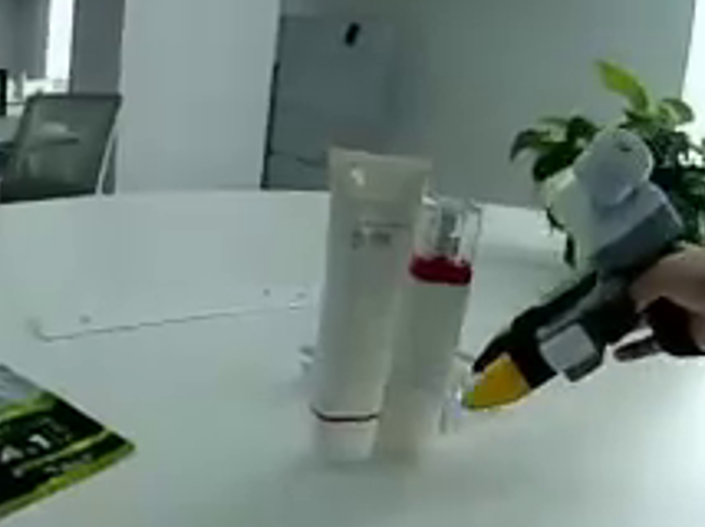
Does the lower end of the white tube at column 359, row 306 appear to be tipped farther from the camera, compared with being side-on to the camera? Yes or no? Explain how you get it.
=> Ends: lower column 334, row 460; upper column 380, row 154
Axis, upper to lower (right, down, forward): x=-0.14, y=0.97, z=0.21
Result: yes
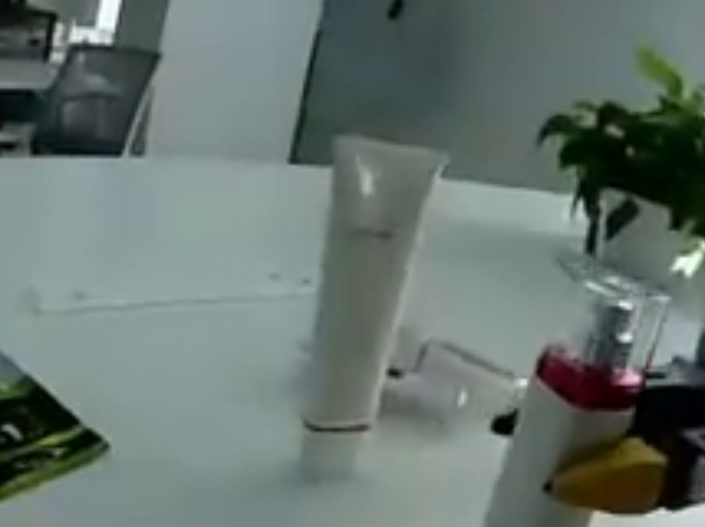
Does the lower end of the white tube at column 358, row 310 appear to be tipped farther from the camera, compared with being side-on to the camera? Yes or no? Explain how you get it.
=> Ends: lower column 332, row 479; upper column 384, row 141
Axis, upper to lower (right, down, forward): x=-0.14, y=0.95, z=0.27
Result: yes
